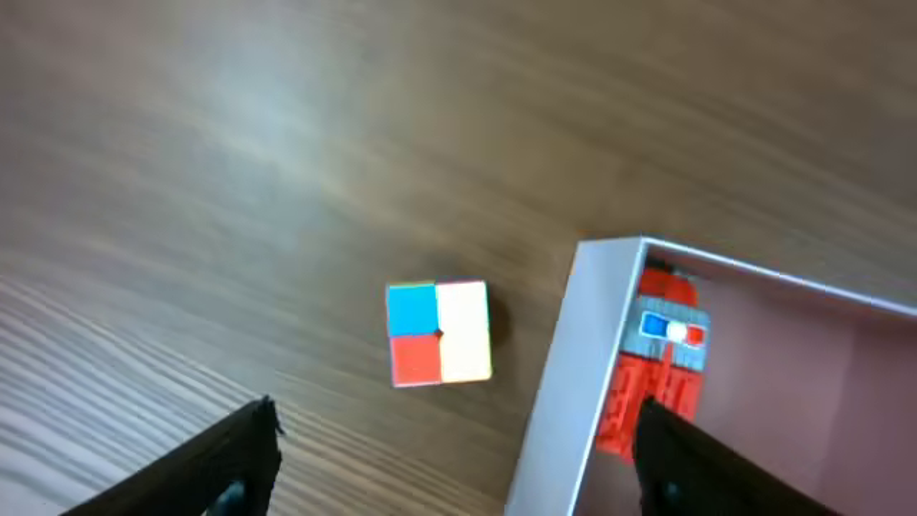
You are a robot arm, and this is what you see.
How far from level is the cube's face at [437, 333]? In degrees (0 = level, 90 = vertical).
2 degrees
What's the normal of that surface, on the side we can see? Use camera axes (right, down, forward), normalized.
x=0.01, y=-0.05, z=-1.00
